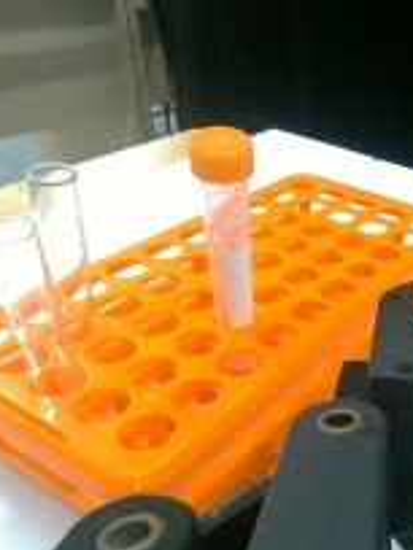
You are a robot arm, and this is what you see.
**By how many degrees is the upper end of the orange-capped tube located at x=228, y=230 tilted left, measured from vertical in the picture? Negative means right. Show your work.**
Ends: upper x=218, y=127; lower x=237, y=327
Result: 5

